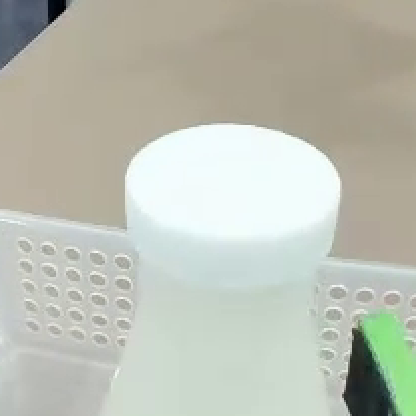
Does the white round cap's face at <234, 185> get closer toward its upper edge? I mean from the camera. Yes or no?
no
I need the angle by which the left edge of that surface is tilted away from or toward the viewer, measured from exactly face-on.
3° toward
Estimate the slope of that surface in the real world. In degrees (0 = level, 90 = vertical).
2°
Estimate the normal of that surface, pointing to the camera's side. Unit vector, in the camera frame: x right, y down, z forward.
(0.01, -0.80, -0.60)
